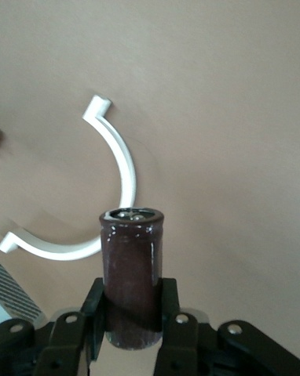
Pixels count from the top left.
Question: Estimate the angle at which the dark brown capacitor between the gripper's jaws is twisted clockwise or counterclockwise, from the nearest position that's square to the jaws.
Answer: 0 degrees

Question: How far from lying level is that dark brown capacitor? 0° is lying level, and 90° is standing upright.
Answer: 3 degrees

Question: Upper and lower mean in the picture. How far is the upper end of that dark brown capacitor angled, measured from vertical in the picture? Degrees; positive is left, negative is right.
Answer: 2

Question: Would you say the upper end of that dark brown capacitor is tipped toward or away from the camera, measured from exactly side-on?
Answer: toward the camera

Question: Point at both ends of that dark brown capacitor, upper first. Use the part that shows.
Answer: (130,208) and (135,349)

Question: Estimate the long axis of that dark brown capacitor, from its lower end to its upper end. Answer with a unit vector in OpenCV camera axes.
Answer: [-0.02, -0.99, -0.15]

